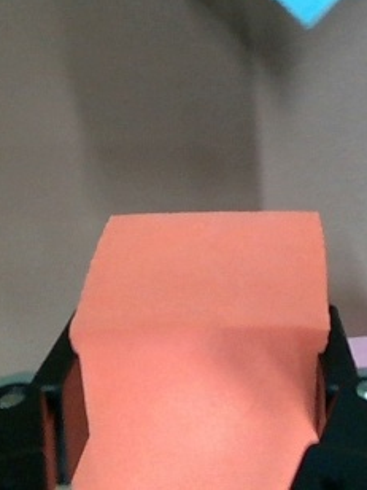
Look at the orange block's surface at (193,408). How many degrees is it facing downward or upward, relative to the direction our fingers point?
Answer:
4° downward.
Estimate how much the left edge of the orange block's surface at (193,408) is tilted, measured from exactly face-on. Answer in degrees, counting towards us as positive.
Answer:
-6
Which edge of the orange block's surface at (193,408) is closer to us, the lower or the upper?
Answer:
The upper edge.
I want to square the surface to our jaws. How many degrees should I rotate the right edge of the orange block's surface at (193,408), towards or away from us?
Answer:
Turn it 1° away from us.
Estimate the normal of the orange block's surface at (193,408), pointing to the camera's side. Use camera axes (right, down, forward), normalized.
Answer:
x=-0.11, y=0.38, z=-0.92
